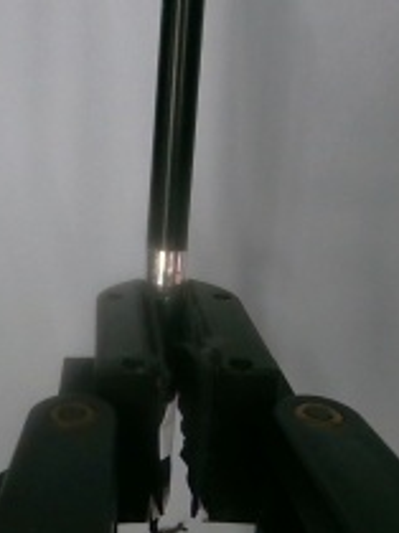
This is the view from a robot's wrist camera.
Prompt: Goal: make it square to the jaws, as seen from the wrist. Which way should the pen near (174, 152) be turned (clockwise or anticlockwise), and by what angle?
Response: turn it 2° anticlockwise

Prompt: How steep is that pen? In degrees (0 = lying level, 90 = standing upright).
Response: 5°

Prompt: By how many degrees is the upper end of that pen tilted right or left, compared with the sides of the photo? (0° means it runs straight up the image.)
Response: 3° right

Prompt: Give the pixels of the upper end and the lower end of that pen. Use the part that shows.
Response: (182, 1) and (166, 285)

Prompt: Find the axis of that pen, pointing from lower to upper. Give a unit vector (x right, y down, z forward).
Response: (0.06, -0.99, -0.13)

